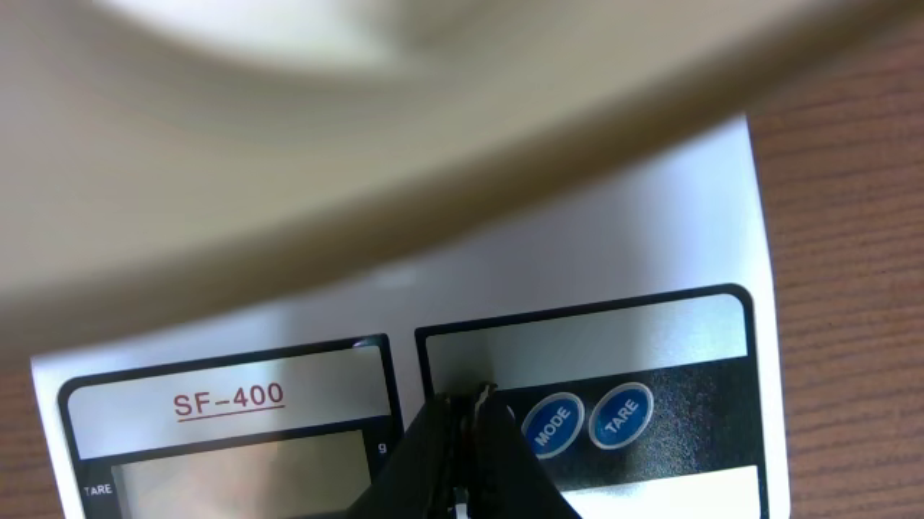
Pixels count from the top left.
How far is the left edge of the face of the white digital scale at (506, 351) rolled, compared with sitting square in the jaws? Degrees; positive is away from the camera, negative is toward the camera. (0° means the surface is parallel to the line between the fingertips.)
-1
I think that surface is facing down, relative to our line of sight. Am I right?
yes
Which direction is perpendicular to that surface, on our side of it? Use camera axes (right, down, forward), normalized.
[0.00, 0.08, -1.00]
